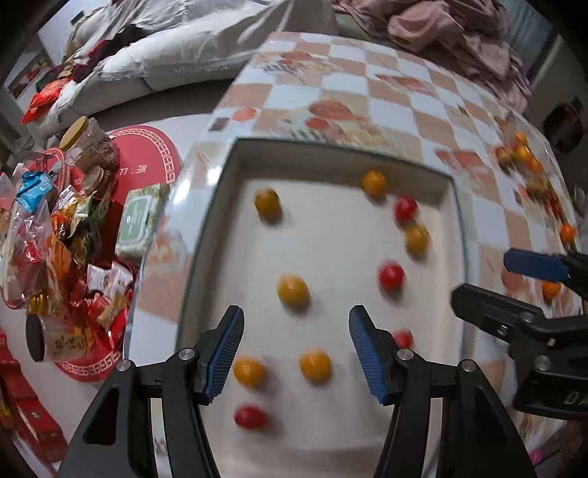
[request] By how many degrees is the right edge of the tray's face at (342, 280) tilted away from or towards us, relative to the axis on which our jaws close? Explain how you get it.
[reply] Normal (right, down, forward): x=-0.01, y=-0.36, z=-0.93
Line between the fingertips: x=1.00, y=0.01, z=0.00
Result: 1 degree towards us
